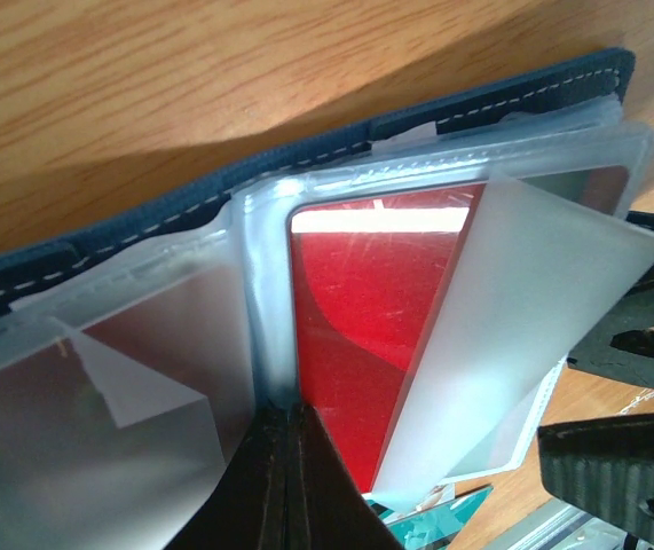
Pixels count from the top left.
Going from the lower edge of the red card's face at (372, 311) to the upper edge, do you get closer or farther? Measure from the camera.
Closer.
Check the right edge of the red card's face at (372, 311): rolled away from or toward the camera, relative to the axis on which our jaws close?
Away from the camera.
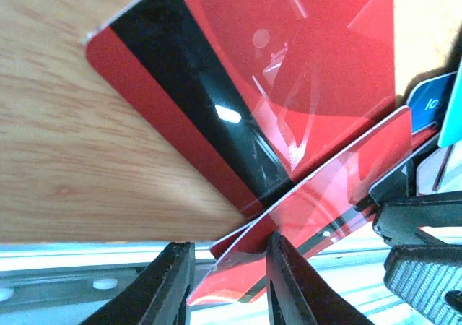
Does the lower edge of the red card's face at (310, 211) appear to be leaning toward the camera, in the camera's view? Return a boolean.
False
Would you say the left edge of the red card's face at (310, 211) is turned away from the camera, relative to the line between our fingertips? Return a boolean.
False
